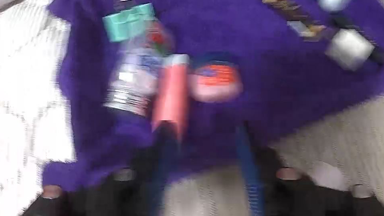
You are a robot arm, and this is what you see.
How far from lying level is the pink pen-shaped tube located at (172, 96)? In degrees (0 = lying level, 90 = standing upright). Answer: 2 degrees.
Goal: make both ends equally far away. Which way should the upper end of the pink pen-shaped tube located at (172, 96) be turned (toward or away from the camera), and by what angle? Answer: Turn it toward the camera by 29 degrees.
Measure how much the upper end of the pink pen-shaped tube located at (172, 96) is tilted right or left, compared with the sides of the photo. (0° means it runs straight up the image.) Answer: Right by 6 degrees.
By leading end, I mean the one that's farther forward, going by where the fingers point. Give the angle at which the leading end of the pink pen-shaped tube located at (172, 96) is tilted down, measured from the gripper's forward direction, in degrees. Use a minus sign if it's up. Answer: -39
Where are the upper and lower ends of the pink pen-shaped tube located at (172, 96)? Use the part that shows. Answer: (177, 53) and (168, 138)
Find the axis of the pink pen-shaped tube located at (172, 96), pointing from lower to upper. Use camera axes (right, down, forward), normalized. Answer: [0.06, -0.90, 0.43]
